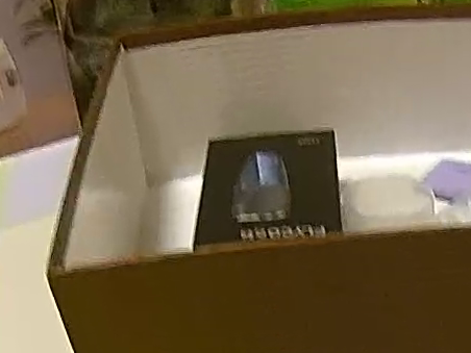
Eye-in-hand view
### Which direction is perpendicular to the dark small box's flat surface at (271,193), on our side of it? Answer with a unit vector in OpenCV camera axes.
[-0.12, -0.84, -0.53]

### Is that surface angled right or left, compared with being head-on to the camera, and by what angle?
Left by 9 degrees.

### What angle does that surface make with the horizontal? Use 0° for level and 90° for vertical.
1 degree.

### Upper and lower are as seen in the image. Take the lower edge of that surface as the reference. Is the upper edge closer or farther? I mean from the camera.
Farther.

